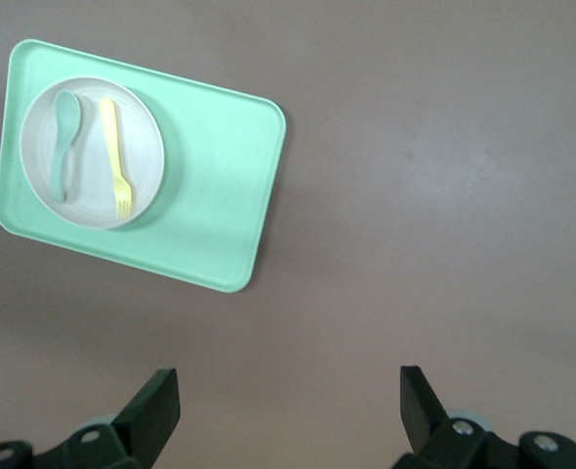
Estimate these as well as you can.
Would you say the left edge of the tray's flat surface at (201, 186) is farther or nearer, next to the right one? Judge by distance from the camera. farther
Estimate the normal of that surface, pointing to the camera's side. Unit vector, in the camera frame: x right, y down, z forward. (-0.13, 0.14, -0.98)
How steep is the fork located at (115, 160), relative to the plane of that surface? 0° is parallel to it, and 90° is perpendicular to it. 1°
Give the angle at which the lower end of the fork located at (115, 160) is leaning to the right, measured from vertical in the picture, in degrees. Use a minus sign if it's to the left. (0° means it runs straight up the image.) 11
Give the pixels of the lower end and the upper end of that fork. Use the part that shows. (127, 218) and (103, 98)
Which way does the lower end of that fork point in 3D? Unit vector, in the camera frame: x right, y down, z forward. (0.15, 0.98, 0.10)
